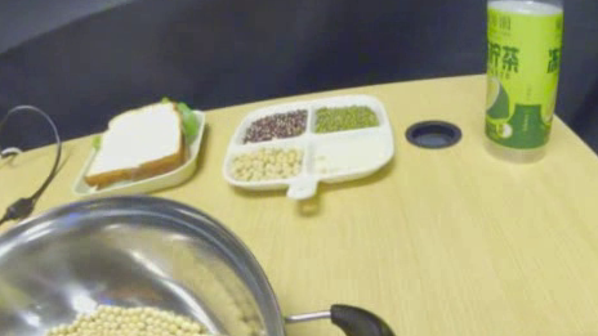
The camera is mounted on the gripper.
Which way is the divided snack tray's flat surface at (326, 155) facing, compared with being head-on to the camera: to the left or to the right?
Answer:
To the left
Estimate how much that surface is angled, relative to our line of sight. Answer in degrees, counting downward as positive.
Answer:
-55
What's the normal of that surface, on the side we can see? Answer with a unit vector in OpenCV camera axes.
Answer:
[-0.21, -0.79, -0.58]
